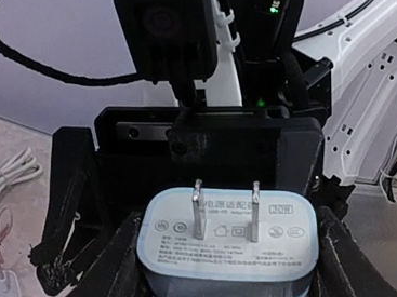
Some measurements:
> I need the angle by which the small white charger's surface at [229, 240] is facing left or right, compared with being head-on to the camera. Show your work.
Normal (right, down, forward): [-0.05, -0.72, -0.70]
Result: 0°
